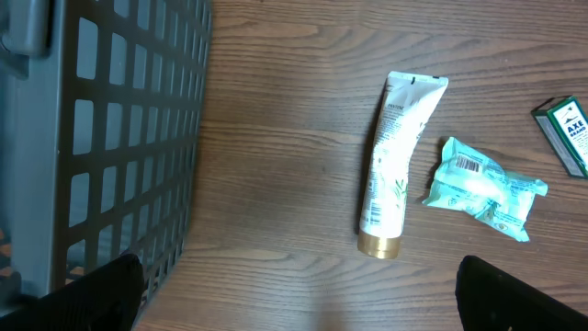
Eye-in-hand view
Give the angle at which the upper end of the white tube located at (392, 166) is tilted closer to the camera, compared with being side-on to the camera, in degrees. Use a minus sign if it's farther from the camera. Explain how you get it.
Ends: upper (411, 73); lower (374, 256)
Axis, lower to upper (right, down, forward): (0.15, -0.98, -0.15)
Result: 7
